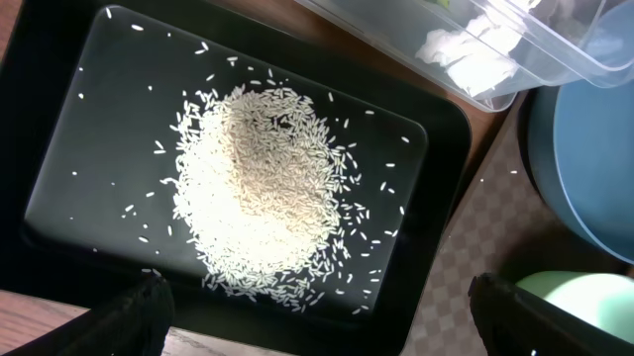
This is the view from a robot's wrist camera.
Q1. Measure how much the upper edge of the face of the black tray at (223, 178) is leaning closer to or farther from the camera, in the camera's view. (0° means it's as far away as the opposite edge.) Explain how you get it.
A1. Normal (right, down, forward): (0.17, 0.04, -0.98)
Result: 2 degrees closer to the camera

